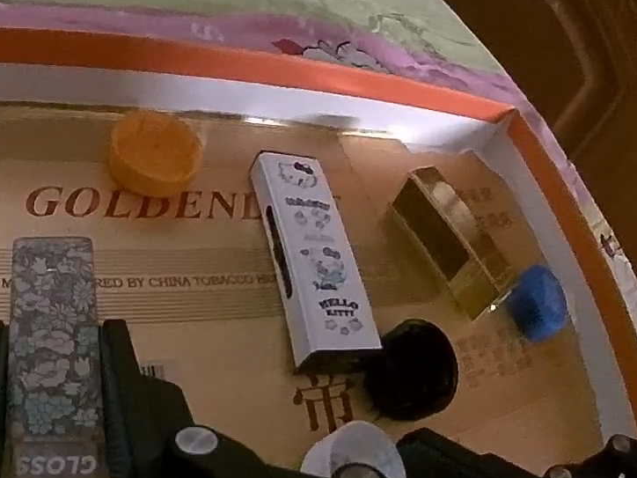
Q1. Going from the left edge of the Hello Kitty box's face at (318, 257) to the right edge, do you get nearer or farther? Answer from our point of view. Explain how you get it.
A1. Normal (right, down, forward): (0.46, -0.62, -0.63)
Result: Farther

